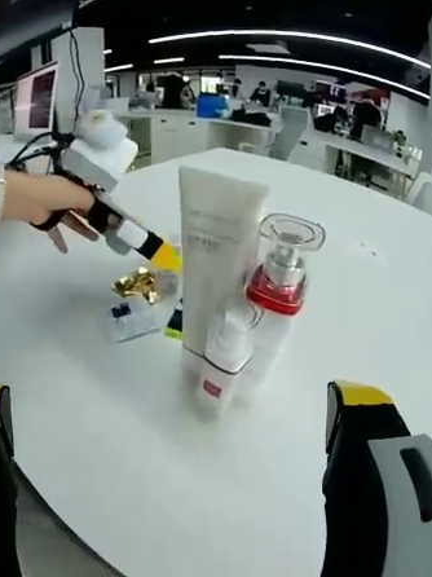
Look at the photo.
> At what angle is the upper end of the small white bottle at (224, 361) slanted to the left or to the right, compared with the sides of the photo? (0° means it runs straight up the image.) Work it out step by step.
Ends: upper (238, 306); lower (208, 414)
Result: 15° to the right
